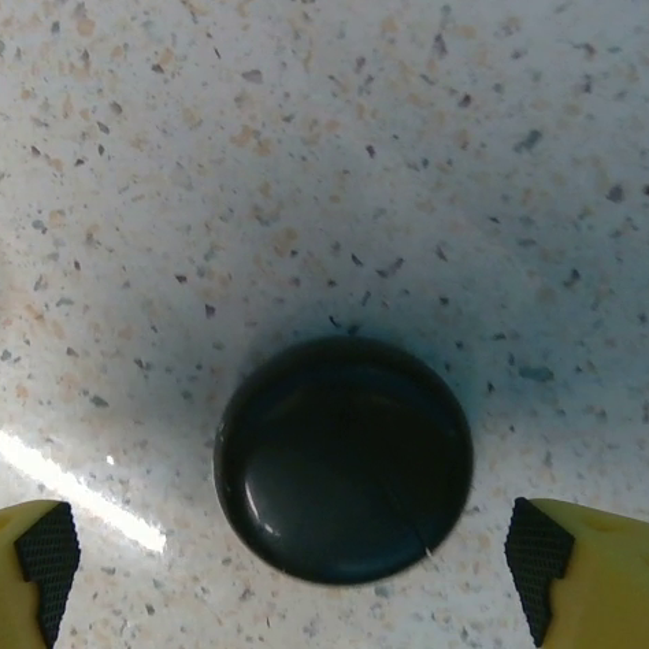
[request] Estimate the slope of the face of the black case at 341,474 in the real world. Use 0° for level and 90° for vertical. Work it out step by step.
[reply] Normal (right, down, forward): [0.08, 0.19, -0.98]
Up: [0.07, 0.23, -0.97]
Result: 2°
